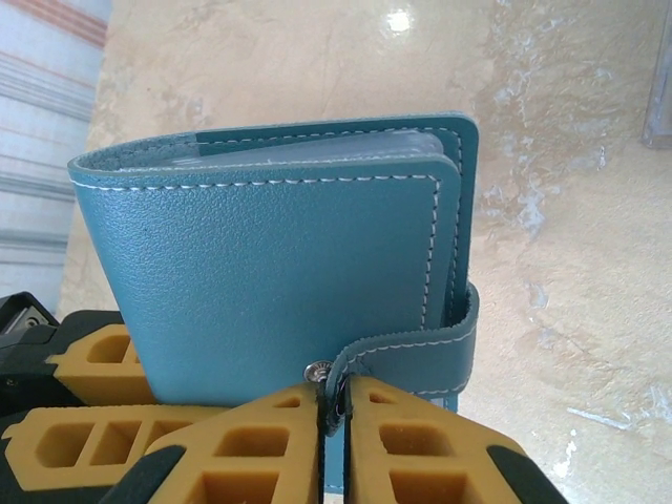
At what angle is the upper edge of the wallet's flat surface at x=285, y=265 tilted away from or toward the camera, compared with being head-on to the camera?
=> Toward by 36 degrees
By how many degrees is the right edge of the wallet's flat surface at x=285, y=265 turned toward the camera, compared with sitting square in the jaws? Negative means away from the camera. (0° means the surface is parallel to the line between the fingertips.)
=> 2
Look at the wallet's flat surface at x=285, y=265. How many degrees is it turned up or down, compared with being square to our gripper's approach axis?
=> Down by 7 degrees
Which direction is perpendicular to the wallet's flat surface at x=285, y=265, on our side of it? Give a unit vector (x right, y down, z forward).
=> x=-0.04, y=0.56, z=-0.83
